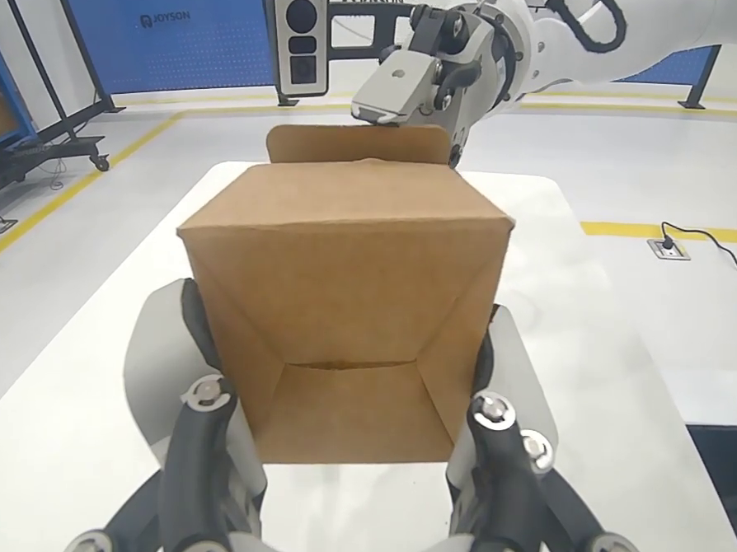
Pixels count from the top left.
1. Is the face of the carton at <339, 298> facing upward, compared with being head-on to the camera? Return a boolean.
False
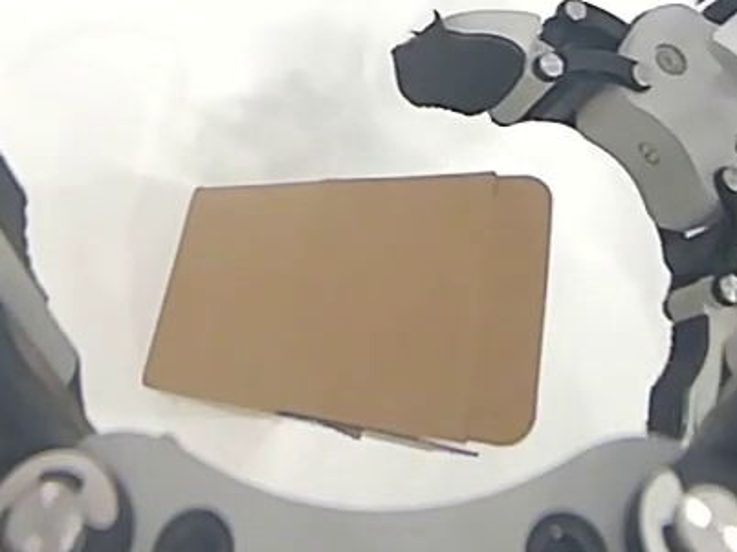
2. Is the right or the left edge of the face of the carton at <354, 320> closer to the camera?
The right edge.
